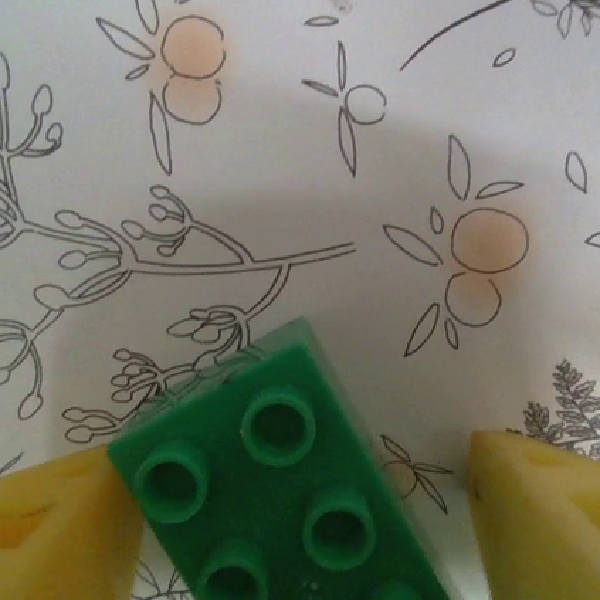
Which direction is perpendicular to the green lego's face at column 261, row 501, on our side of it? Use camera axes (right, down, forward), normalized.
x=-0.02, y=0.16, z=-0.99
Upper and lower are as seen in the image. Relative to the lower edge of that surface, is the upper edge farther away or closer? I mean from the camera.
closer
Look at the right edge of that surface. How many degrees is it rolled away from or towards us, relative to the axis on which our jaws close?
towards by 1 degree
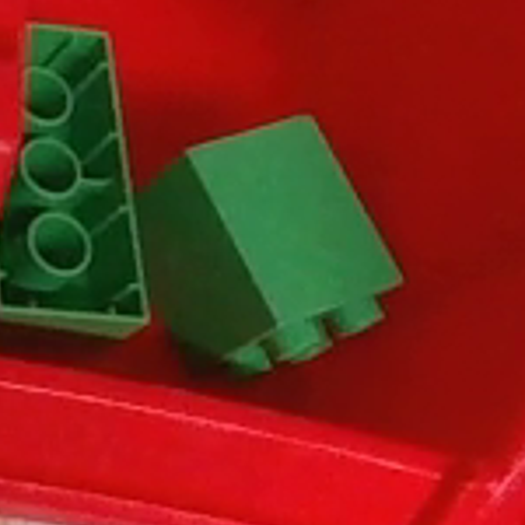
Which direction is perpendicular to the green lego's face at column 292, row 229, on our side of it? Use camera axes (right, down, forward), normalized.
x=0.51, y=-0.38, z=-0.77
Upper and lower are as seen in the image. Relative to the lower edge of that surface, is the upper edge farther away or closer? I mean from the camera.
farther away
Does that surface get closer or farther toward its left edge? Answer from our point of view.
closer
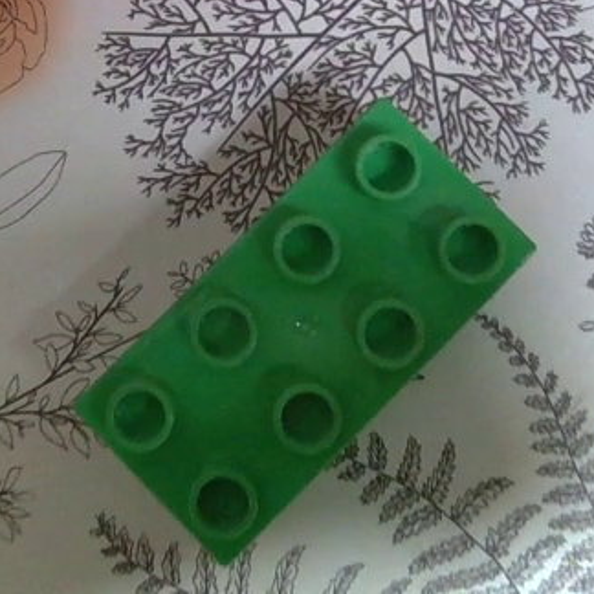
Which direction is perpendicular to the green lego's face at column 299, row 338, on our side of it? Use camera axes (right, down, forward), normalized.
x=0.04, y=0.11, z=-0.99
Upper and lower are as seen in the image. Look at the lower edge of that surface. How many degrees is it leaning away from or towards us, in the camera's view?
away by 9 degrees
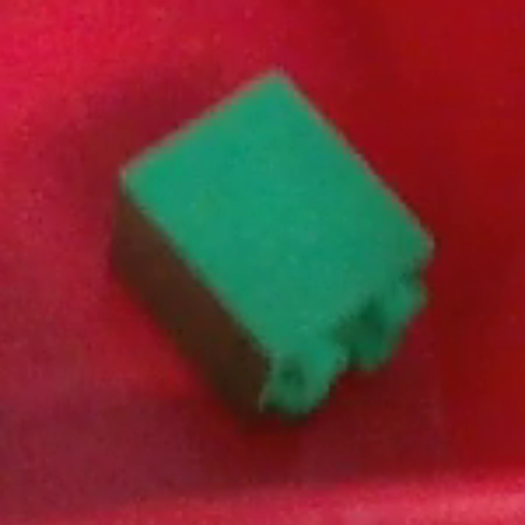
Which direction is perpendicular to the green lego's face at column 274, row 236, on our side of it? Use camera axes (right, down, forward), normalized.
x=0.12, y=-0.43, z=-0.90
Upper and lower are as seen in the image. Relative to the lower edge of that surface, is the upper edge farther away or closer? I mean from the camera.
farther away
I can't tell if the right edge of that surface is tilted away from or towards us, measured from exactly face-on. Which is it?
away
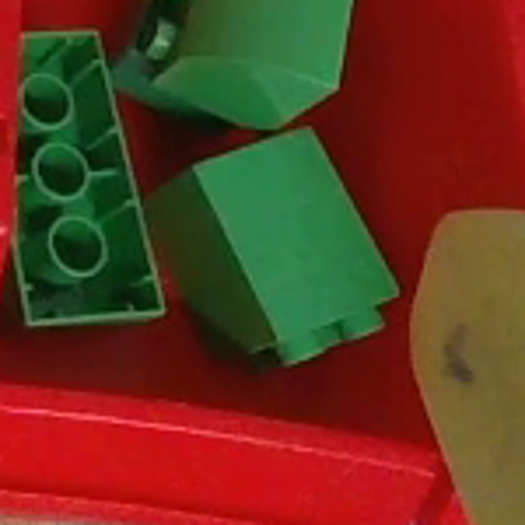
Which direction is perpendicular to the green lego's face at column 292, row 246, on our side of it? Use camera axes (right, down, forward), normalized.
x=0.44, y=-0.21, z=-0.87
